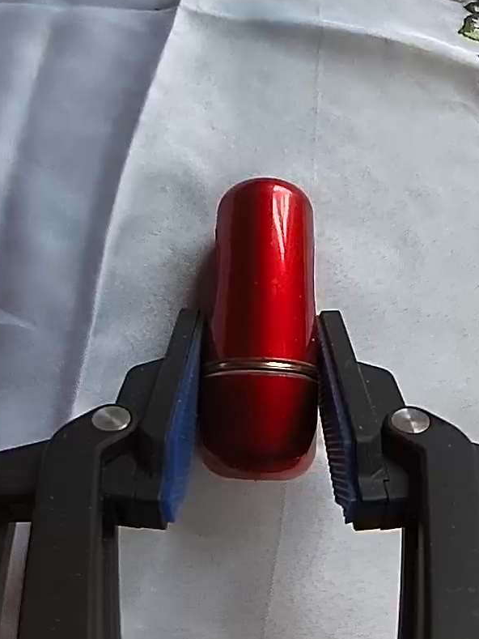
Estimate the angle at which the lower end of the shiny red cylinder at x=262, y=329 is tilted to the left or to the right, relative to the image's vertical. 1 deg left
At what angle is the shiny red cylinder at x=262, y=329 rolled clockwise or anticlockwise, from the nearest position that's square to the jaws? 2 deg clockwise
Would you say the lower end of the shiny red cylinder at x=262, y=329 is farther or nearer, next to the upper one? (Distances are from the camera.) nearer
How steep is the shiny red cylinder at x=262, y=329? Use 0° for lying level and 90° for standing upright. 0 deg
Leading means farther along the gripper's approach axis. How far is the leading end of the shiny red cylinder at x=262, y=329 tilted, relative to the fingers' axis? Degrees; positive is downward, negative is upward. -49
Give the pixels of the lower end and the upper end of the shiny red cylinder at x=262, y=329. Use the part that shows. x=259, y=479 and x=265, y=178
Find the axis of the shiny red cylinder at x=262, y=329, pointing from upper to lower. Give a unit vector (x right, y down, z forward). x=-0.03, y=0.98, z=-0.20
